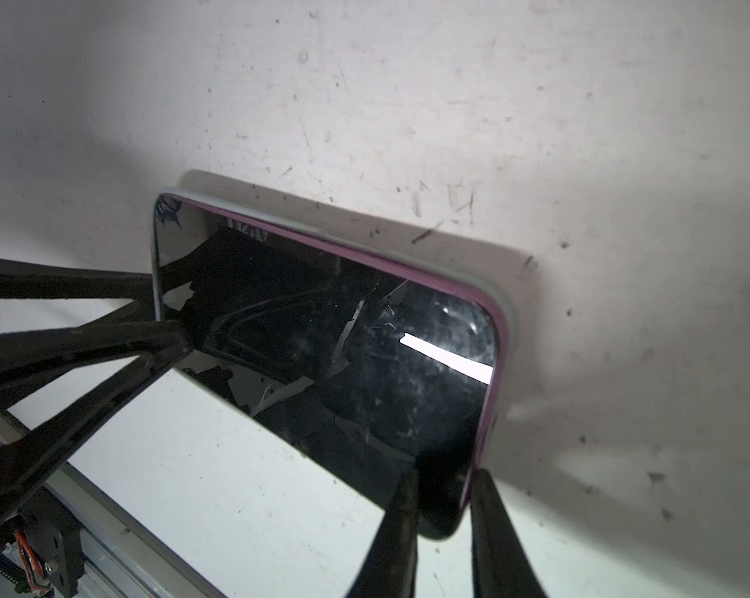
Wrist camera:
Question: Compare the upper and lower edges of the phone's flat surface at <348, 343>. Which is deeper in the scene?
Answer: Lower.

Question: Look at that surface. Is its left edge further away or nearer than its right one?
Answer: Further away.

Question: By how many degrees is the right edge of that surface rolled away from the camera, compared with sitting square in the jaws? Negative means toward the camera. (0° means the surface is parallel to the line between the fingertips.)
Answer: -25

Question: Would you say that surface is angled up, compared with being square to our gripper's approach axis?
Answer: Yes.

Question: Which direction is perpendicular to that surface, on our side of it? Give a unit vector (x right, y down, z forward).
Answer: [-0.58, 0.22, -0.78]

